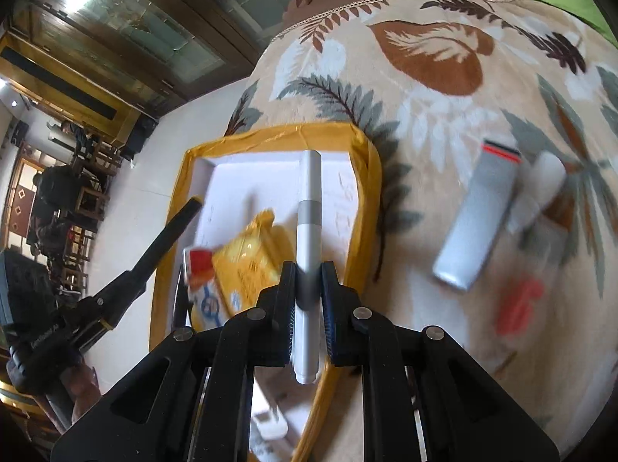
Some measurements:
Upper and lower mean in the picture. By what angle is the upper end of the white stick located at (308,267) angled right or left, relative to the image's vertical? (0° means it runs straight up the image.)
Right by 1°
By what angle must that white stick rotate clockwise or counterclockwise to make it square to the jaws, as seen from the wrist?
Turn it counterclockwise by 1°
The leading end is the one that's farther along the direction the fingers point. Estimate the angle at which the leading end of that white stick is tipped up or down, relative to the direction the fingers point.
Up by 62°
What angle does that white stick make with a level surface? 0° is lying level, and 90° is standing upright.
1°
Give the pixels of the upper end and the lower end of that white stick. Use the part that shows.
(310,150) and (306,384)
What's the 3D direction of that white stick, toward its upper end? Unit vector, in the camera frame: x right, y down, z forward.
(0.01, -0.99, 0.16)
